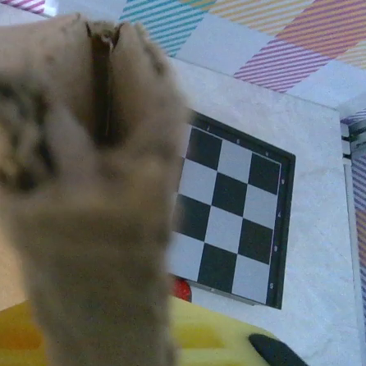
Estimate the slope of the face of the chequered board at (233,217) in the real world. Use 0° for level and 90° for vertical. 0°
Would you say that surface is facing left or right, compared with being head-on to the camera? right
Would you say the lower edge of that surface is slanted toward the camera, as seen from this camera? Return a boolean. true
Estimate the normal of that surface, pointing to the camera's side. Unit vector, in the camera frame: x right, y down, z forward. (0.49, -0.24, -0.84)
